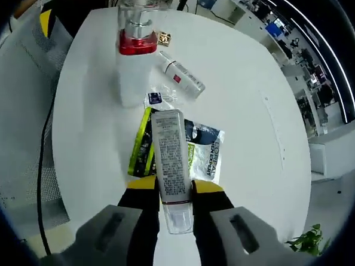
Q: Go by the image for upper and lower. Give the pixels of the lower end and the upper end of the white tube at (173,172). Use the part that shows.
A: (179,233) and (168,110)
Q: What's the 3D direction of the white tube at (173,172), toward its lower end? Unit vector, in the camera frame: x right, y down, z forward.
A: x=0.08, y=0.99, z=-0.09
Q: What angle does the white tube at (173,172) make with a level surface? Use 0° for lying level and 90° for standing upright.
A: 8°.
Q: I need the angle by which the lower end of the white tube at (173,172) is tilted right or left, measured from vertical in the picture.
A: 5° right.
